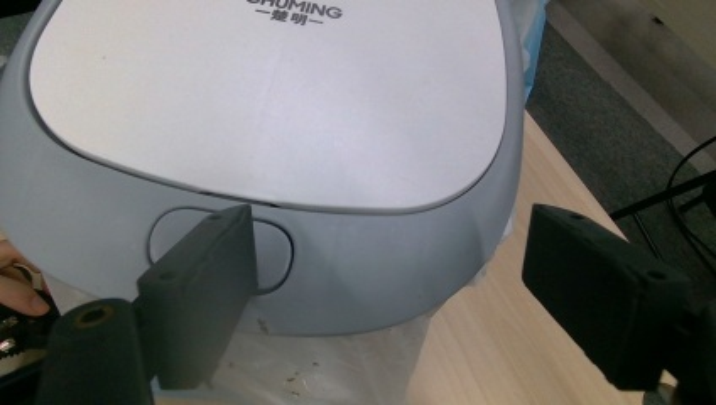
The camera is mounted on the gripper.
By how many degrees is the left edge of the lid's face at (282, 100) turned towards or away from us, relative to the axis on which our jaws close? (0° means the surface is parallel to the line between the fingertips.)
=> 4 degrees towards.
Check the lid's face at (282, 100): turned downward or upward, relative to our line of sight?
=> Up.
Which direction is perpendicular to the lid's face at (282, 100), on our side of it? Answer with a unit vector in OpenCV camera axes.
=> x=0.09, y=-0.40, z=-0.91
